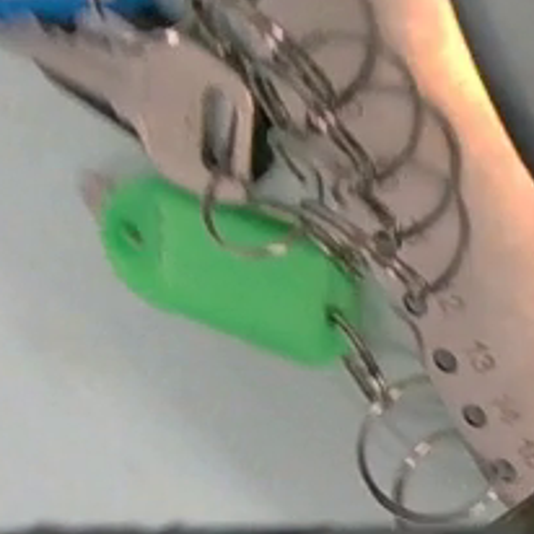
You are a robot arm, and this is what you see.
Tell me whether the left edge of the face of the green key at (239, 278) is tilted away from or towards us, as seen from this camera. Away.
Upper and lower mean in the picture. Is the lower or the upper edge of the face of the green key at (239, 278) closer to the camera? Upper.
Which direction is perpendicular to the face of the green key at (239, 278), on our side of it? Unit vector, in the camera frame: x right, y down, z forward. x=-0.58, y=0.39, z=-0.71
